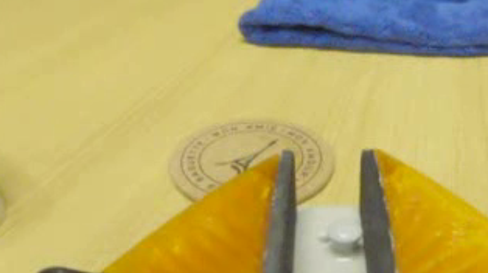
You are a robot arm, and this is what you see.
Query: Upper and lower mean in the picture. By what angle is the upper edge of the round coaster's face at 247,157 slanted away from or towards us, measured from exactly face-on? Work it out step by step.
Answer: Normal (right, down, forward): (-0.13, -0.80, -0.59)
Result: 51 degrees away
